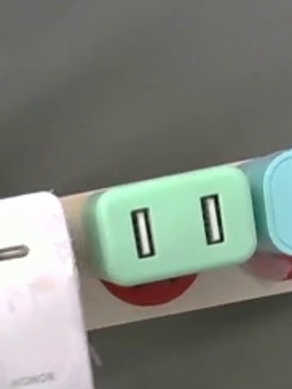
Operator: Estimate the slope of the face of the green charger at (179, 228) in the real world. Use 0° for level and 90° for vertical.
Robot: 20°.
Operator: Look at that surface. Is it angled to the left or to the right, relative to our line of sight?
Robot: Right.
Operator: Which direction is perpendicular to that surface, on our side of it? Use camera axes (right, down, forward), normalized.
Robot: x=0.19, y=-0.13, z=-0.97
